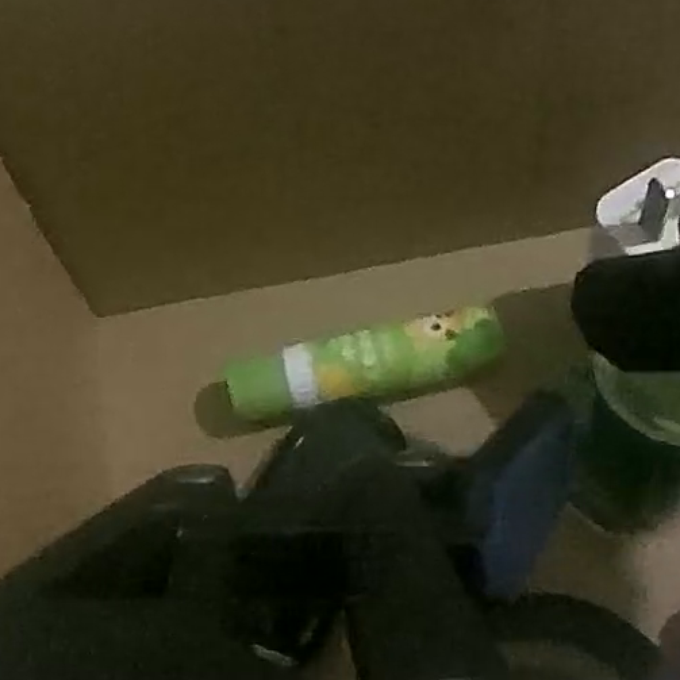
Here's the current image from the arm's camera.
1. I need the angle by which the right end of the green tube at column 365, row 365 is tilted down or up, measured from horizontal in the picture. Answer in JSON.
{"direction": "up", "degrees": 12}
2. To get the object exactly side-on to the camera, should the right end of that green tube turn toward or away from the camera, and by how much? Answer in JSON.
{"turn": "toward", "degrees": 3}
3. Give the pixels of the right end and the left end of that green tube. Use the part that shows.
column 504, row 334 and column 227, row 394
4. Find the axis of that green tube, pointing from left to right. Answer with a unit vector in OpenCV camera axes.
[0.98, -0.21, 0.03]
